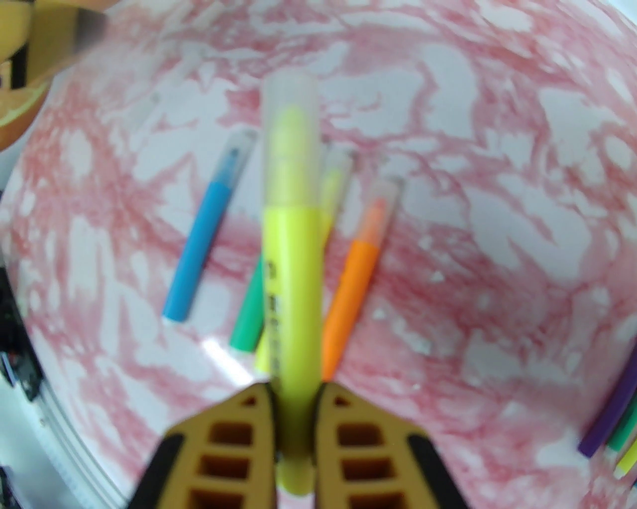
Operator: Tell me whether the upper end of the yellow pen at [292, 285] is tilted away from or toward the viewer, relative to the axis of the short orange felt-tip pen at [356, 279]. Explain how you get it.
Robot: Ends: upper [292, 68]; lower [295, 495]
Axis, lower to upper (right, down, forward): (0.00, -1.00, -0.09)
Other ends: upper [388, 177]; lower [320, 379]
Other axis, lower to upper: (0.33, -0.94, 0.11)
Result: toward the viewer
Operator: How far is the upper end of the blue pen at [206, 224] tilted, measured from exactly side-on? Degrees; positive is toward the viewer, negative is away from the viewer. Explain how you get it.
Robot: Ends: upper [246, 130]; lower [172, 320]
Axis, lower to upper (right, down, forward): (0.34, -0.94, 0.10)
Result: -4
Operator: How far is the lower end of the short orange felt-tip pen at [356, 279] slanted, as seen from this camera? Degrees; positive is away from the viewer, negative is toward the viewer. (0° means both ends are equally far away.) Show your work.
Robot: Ends: lower [320, 379]; upper [388, 177]
Axis, upper to lower (right, down, forward): (-0.33, 0.94, -0.11)
Result: -5
